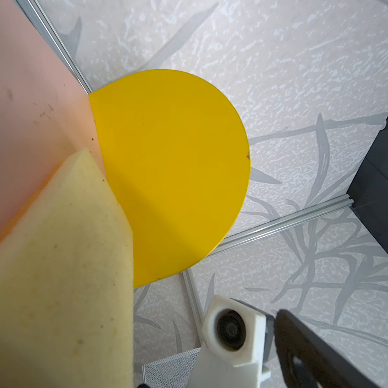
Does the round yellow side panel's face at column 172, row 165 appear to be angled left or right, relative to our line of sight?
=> left
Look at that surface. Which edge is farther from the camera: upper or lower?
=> the upper edge
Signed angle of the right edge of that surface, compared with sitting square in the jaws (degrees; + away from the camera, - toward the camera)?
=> -14
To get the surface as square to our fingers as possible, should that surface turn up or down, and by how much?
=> turn it down by 41 degrees
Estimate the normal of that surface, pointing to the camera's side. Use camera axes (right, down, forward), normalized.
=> x=-0.11, y=-0.25, z=-0.96
